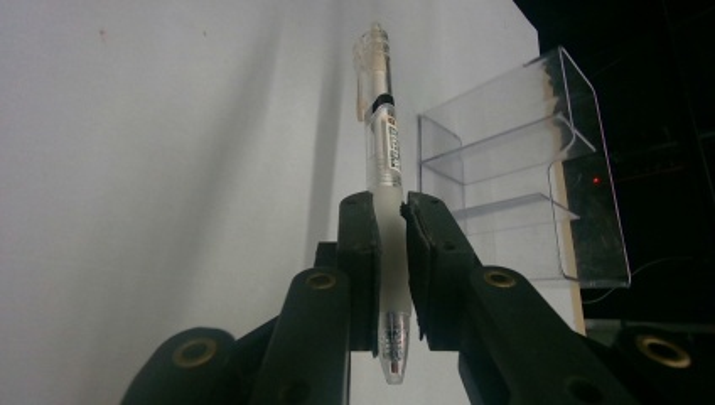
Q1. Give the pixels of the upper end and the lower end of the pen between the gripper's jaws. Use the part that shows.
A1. (371,24) and (402,383)

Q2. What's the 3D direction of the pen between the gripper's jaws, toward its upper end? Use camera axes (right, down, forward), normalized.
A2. x=-0.04, y=-0.89, z=0.46

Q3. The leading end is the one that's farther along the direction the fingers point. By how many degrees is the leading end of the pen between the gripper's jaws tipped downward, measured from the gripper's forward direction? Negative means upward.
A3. -44

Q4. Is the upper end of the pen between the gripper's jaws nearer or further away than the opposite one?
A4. Further away.

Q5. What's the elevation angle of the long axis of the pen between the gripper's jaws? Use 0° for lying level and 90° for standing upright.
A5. 10°.

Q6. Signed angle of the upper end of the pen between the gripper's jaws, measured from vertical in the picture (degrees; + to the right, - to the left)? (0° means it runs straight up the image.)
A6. -5

